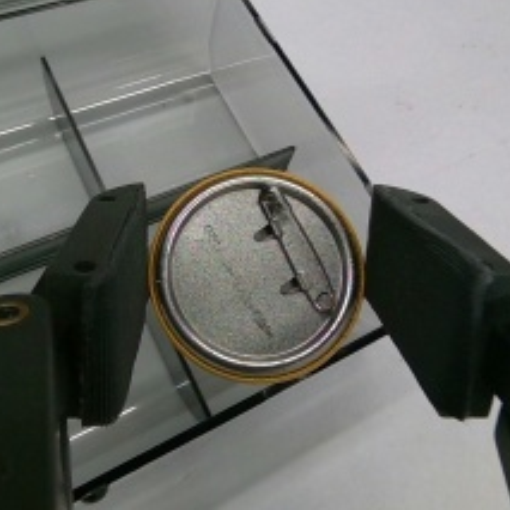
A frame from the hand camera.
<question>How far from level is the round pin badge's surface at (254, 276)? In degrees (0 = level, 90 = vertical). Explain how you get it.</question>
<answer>Normal (right, down, forward): x=0.07, y=-0.15, z=-0.99
Up: x=0.22, y=-0.35, z=-0.91
Result: 15 degrees</answer>
